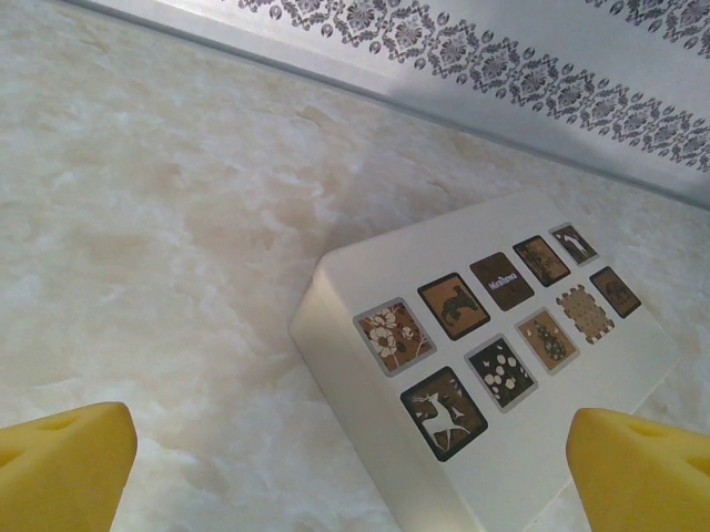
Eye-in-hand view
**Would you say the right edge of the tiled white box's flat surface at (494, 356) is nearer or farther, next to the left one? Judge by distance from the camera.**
farther

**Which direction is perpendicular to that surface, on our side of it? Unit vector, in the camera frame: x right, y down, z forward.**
(0.35, -0.54, -0.77)

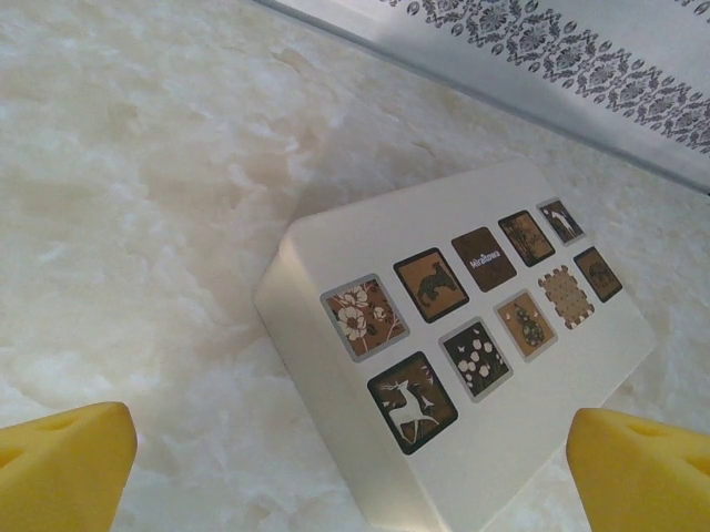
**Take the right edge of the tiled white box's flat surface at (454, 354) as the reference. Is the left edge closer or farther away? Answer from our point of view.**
closer

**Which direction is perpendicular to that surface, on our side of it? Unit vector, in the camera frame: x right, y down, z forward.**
(0.42, -0.44, -0.80)

